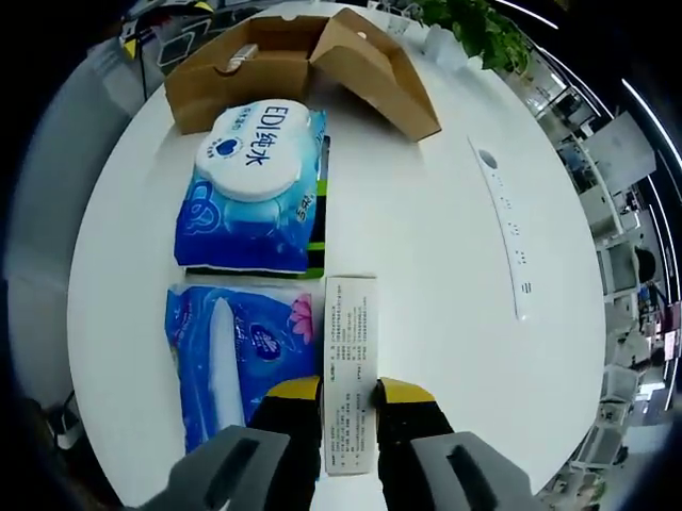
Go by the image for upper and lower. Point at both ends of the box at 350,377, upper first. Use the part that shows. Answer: 353,277 and 348,474
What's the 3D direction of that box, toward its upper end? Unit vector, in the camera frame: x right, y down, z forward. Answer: (0.05, -0.79, 0.61)
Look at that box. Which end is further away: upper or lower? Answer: Upper
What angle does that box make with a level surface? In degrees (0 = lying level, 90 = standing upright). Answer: 19°
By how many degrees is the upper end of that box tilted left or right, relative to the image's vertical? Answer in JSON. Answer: {"direction": "right", "degrees": 2}
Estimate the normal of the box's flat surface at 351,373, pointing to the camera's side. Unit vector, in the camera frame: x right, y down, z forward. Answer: (0.05, -0.63, -0.77)
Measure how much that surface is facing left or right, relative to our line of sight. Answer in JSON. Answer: {"direction": "right", "degrees": 5}
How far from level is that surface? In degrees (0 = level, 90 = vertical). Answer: 23°
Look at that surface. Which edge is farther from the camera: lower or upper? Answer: Upper
